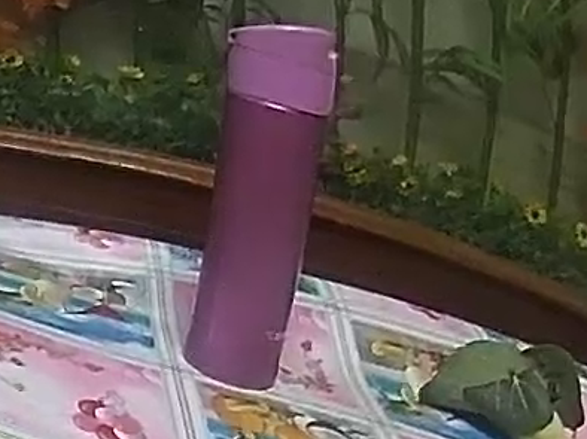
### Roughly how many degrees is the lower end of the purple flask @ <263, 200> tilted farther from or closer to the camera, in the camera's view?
9° farther from the camera

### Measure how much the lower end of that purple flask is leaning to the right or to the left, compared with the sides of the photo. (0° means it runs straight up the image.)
10° to the left

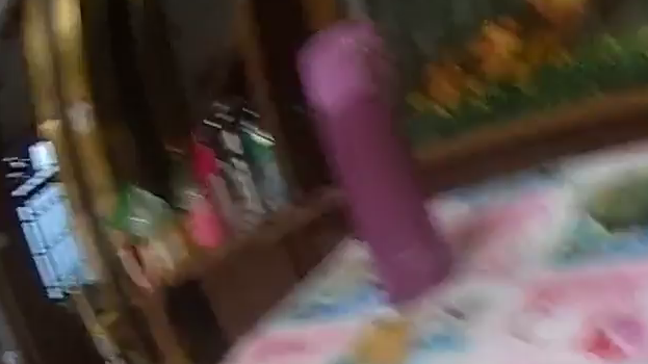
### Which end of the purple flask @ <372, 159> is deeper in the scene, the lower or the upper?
the lower end

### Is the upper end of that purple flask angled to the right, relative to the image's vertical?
nope

